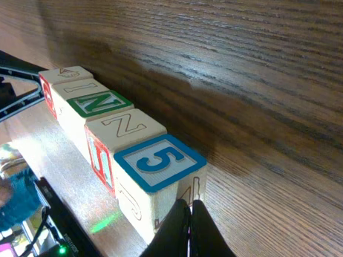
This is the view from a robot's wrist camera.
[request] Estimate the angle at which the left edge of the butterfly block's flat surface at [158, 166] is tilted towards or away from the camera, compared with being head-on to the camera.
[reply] Away from the camera by 5°
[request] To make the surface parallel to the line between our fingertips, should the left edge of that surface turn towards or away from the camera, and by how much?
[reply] Turn it away from the camera by 1°
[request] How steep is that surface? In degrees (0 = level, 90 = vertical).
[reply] 85°
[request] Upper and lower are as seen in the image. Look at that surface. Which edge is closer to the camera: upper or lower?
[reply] The lower edge
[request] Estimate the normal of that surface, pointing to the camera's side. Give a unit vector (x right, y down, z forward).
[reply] (-0.03, -0.82, -0.57)
